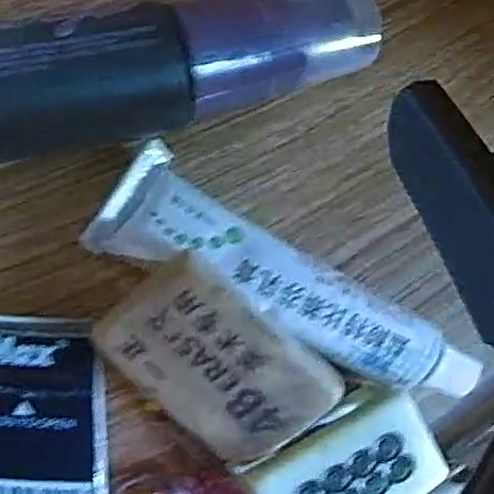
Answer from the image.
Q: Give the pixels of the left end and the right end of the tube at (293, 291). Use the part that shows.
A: (121, 176) and (471, 390)
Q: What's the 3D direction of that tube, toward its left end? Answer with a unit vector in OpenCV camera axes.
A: x=-0.82, y=-0.57, z=-0.11
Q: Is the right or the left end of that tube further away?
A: the right end
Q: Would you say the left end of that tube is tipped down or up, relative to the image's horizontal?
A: up
